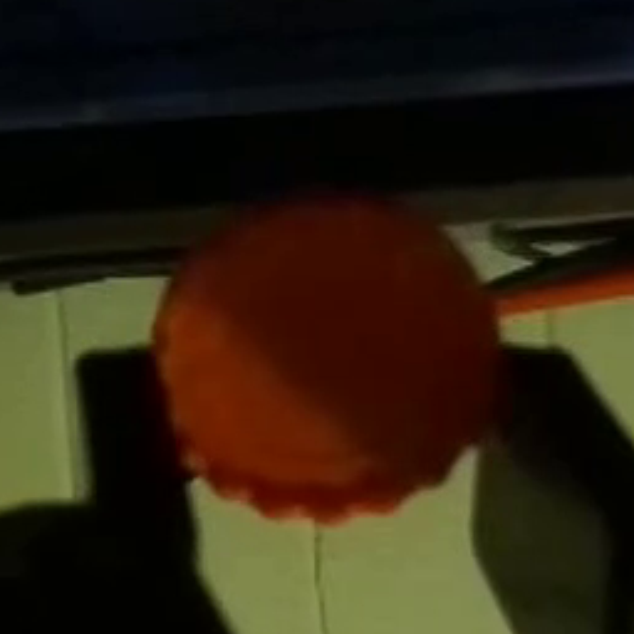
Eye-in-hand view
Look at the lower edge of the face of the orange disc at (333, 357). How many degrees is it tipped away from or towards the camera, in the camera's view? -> 3° towards the camera
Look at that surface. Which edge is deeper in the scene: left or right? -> the right edge
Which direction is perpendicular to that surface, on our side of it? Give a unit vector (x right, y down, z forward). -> x=0.13, y=-0.07, z=-0.99
